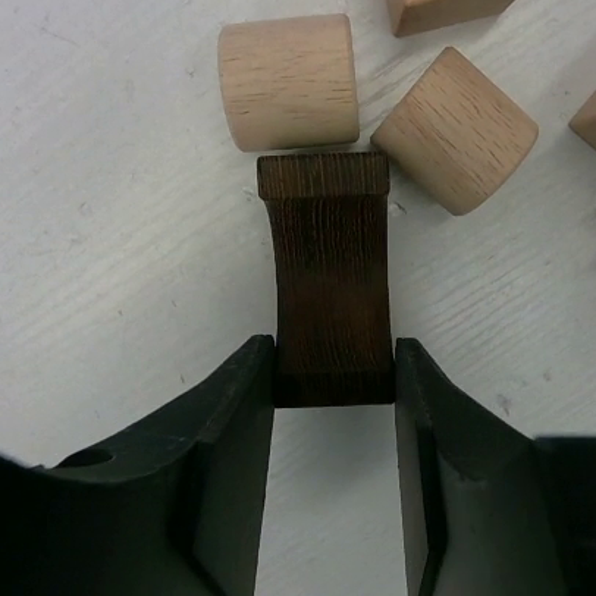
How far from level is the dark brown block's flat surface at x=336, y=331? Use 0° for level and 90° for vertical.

9 degrees.

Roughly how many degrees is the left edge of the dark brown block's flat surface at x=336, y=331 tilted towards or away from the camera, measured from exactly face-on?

Away by 2 degrees.

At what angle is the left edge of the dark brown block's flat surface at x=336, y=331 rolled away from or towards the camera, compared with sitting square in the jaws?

Away by 1 degree.

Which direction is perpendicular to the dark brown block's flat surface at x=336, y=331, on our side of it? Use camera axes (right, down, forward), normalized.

(-0.11, 0.06, -0.99)

